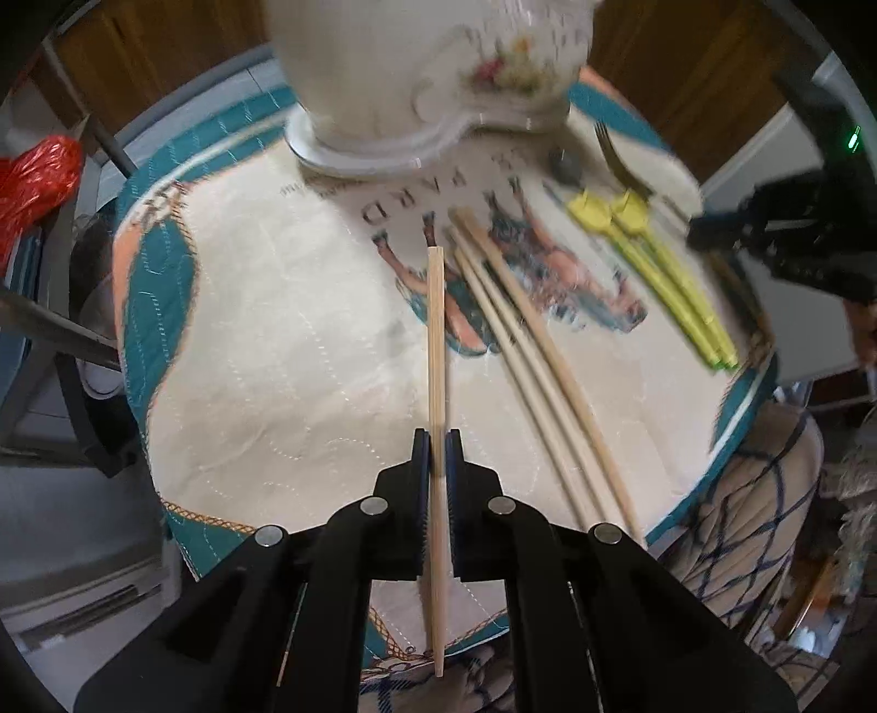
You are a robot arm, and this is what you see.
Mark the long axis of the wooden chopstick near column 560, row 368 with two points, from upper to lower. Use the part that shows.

column 458, row 204 and column 640, row 542

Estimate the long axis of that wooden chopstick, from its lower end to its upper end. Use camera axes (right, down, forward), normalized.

x=-0.47, y=-0.87, z=0.14

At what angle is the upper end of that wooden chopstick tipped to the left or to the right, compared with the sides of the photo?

28 degrees left

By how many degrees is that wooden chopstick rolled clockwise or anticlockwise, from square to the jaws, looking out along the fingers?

31 degrees anticlockwise

